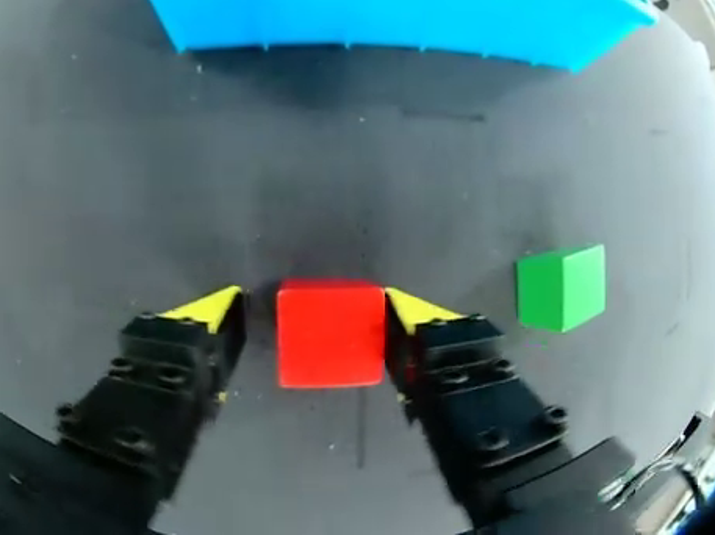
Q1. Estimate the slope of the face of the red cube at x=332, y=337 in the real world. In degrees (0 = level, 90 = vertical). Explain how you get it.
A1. Normal (right, down, forward): [0.21, 0.08, -0.97]
Up: [0.22, 0.05, -0.97]
Result: 2 degrees

